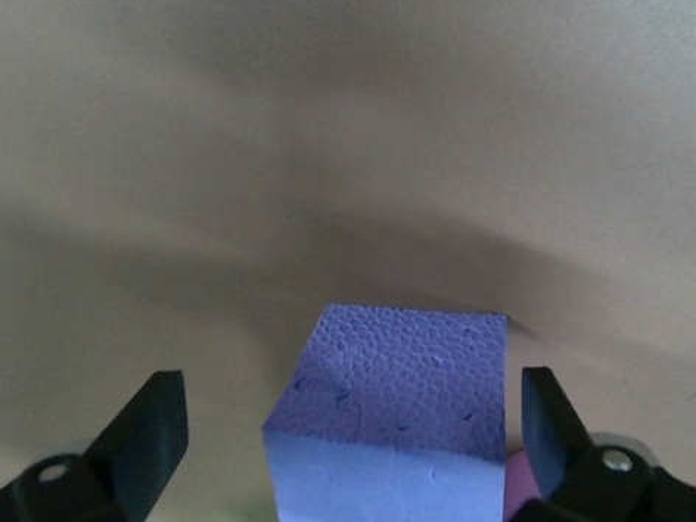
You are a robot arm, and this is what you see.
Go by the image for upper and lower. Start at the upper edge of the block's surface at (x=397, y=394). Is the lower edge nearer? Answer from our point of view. yes
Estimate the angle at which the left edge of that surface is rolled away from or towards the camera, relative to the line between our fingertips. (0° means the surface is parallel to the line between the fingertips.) 3 degrees away
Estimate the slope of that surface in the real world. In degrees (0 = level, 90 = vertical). 89 degrees
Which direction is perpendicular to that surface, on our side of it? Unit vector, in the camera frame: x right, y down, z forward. [-0.10, -0.88, -0.46]
